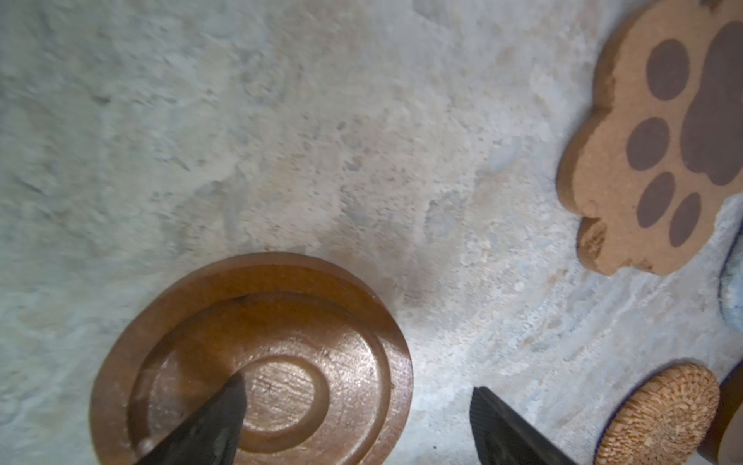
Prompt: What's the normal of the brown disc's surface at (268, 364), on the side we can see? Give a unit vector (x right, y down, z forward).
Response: (0.24, 0.18, -0.95)

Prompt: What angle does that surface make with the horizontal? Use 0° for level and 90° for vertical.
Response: 3°

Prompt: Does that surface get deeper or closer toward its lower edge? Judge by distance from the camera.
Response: Deeper

